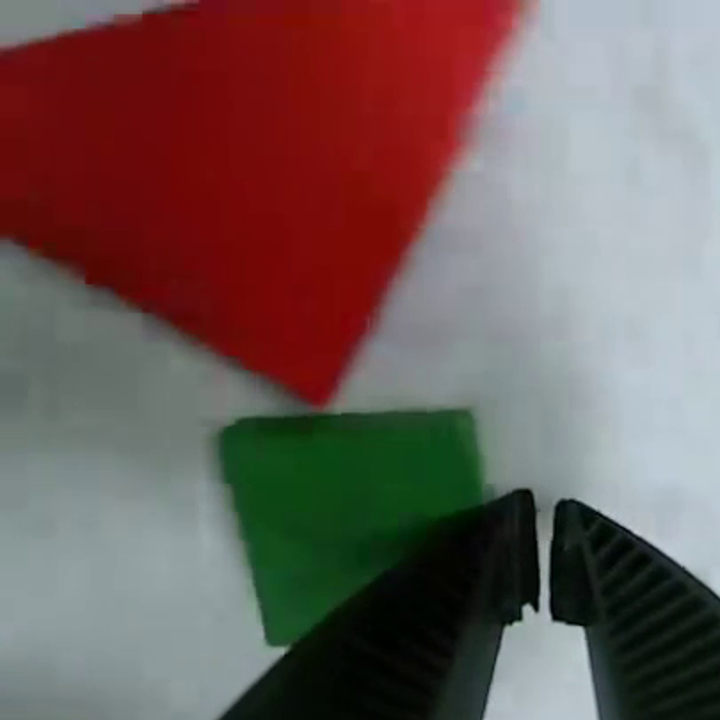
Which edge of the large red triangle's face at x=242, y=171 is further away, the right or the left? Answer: Left.
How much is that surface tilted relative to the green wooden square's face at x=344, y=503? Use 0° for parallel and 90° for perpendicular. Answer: 4 degrees.
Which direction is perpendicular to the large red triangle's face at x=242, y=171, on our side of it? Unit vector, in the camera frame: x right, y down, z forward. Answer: x=-0.20, y=0.30, z=-0.93
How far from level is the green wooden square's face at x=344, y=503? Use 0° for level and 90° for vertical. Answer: 2 degrees.
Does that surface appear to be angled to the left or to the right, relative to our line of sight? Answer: Left.
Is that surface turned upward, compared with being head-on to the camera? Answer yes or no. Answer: No.
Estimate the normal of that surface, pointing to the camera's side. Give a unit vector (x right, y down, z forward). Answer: x=-0.22, y=0.24, z=-0.94
